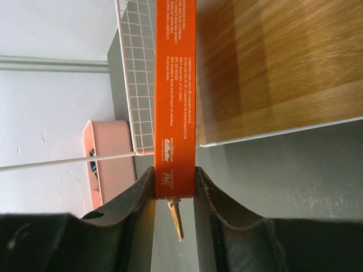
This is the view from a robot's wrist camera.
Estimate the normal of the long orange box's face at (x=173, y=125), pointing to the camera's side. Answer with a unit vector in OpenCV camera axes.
x=0.07, y=0.00, z=-1.00
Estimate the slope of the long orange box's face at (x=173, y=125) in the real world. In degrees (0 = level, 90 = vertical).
66 deg.
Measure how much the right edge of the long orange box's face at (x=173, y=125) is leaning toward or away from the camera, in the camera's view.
2 deg away.
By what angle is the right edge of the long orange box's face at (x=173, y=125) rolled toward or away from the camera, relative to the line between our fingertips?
3 deg away.
